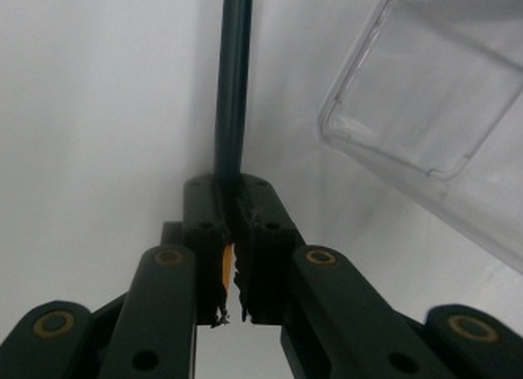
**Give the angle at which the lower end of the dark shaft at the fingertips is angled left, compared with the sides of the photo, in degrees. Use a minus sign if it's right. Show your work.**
Ends: lower x=225, y=187; upper x=239, y=0
Result: 4

